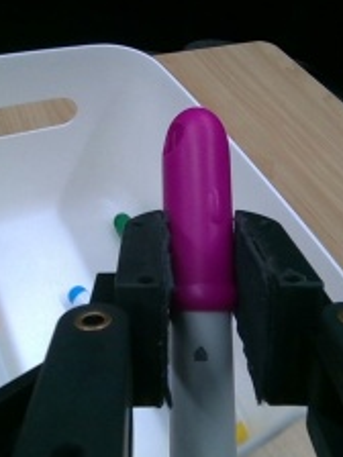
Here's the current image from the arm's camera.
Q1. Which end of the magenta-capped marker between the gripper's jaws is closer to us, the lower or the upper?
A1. the lower end

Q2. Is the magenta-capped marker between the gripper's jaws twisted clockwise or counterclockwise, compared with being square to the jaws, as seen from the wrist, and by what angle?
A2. counterclockwise by 4 deg

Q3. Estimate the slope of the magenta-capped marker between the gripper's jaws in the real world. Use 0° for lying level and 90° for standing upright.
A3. 21 deg

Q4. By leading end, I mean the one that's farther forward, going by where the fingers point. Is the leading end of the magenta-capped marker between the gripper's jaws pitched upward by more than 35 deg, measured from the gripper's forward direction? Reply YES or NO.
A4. YES

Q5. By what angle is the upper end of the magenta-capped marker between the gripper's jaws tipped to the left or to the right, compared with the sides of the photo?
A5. to the left by 5 deg

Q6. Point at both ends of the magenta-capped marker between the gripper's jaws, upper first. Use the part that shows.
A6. (190, 108) and (207, 310)

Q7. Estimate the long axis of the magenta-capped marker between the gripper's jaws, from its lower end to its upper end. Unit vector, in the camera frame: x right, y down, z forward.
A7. x=-0.06, y=-0.95, z=0.30

